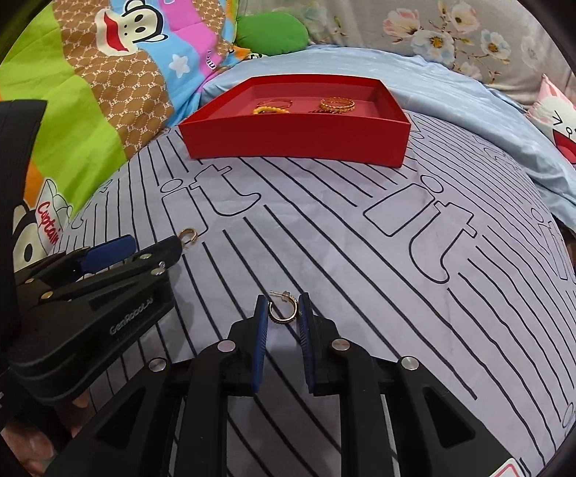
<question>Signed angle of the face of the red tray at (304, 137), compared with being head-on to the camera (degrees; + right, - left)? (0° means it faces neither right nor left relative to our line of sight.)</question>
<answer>-11</answer>
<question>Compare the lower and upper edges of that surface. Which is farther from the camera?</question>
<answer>the lower edge</answer>
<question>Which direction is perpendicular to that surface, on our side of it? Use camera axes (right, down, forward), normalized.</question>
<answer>x=-0.22, y=0.79, z=-0.58</answer>
